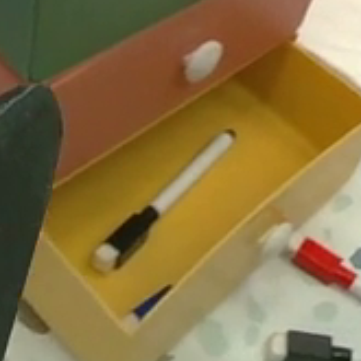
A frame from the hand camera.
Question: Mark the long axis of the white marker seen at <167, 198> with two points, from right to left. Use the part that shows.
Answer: <233, 132> and <97, 268>

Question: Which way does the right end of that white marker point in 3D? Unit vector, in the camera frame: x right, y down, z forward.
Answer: x=0.56, y=-0.55, z=0.62

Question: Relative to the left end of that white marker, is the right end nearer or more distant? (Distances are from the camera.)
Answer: more distant

